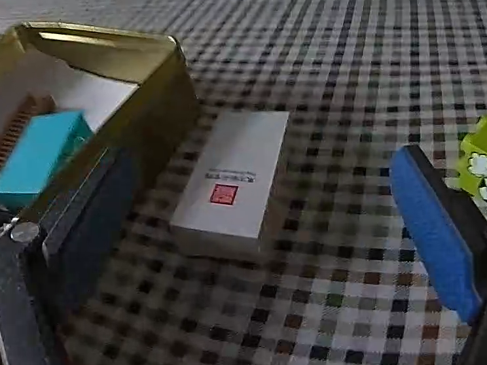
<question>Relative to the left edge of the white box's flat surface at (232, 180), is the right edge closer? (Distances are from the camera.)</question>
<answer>Yep</answer>
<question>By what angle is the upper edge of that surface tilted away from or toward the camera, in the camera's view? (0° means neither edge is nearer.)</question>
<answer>Away from the camera by 39 degrees</answer>
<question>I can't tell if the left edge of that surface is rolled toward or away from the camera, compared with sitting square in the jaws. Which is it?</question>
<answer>Away from the camera</answer>
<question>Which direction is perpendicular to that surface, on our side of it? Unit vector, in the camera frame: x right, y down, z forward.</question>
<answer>x=-0.19, y=-0.62, z=-0.76</answer>
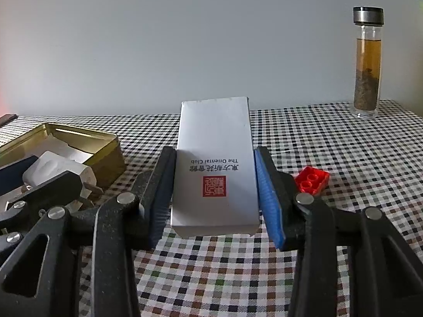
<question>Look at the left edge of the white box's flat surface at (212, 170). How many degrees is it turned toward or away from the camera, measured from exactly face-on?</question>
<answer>Away from the camera by 6 degrees</answer>
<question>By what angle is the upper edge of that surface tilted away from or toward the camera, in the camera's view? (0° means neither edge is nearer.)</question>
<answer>Away from the camera by 22 degrees</answer>
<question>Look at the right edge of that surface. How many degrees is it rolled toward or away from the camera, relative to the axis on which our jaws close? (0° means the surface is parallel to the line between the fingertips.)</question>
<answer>Toward the camera by 6 degrees</answer>
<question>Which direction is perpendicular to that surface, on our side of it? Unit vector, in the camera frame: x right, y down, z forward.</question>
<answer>x=-0.10, y=-0.42, z=-0.90</answer>
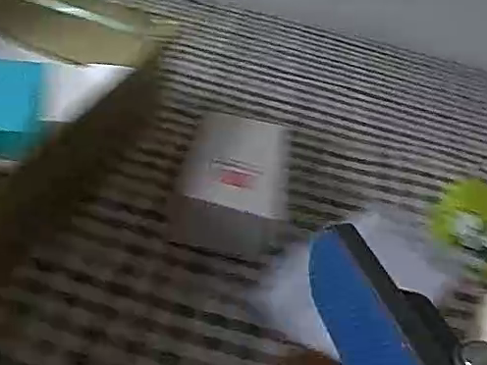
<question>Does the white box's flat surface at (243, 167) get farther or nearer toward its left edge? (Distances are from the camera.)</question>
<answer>Nearer</answer>
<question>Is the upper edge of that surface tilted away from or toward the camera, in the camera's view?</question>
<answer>Away from the camera</answer>
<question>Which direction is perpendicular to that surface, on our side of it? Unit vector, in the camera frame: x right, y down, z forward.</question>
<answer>x=0.26, y=-0.78, z=-0.57</answer>
